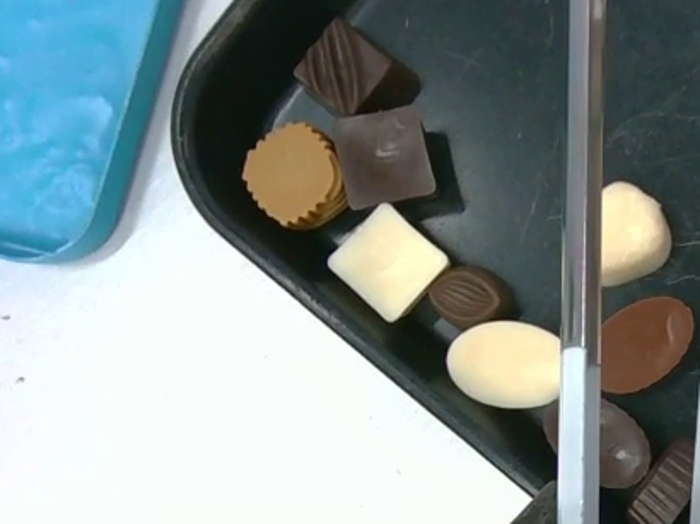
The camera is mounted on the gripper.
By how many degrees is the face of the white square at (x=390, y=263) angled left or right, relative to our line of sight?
Left by 18°

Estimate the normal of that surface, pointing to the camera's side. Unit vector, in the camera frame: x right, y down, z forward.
[-0.35, -0.10, -0.93]

